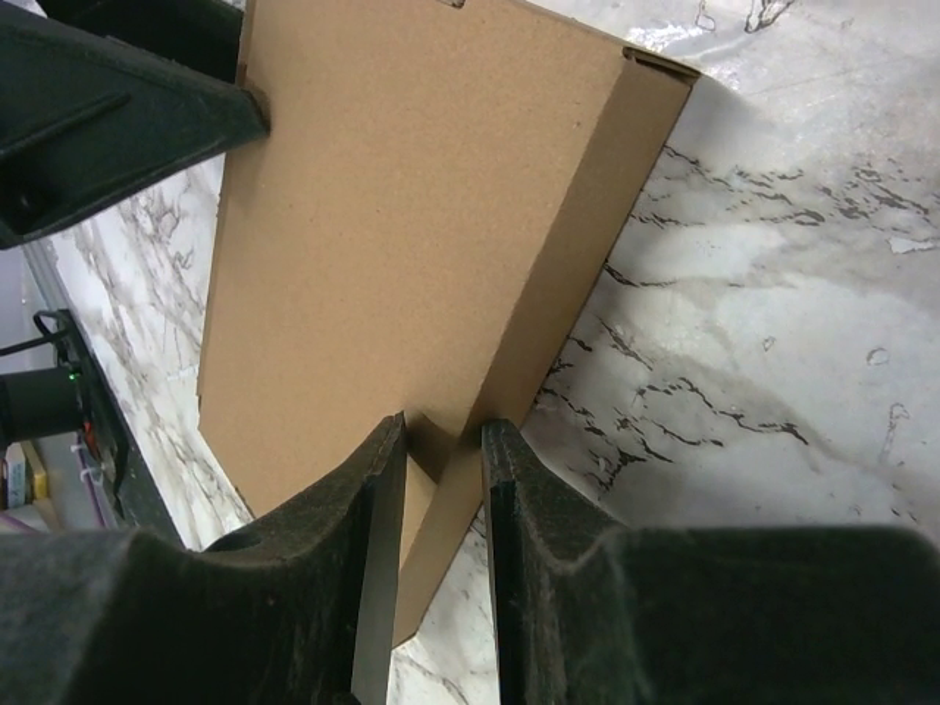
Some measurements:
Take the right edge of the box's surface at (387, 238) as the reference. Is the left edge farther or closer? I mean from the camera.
farther
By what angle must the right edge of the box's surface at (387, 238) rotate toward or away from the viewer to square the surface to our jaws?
turn it 44 degrees away from the viewer
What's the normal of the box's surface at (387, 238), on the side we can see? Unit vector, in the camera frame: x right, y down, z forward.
(-0.69, 0.15, -0.71)
